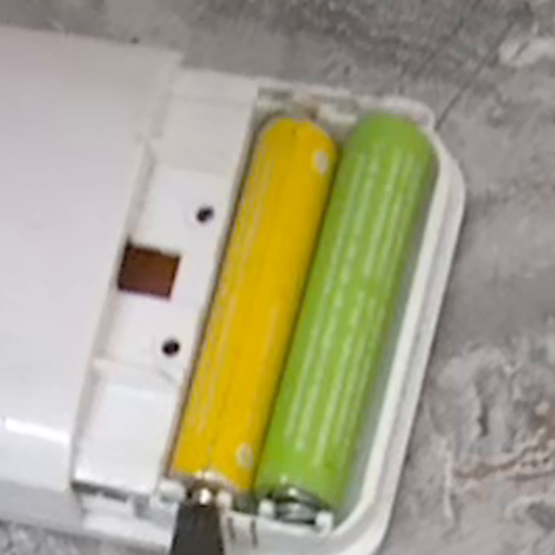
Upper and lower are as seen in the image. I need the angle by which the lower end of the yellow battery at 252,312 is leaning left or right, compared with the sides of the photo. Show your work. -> Ends: lower 201,487; upper 308,120
Result: Left by 16°
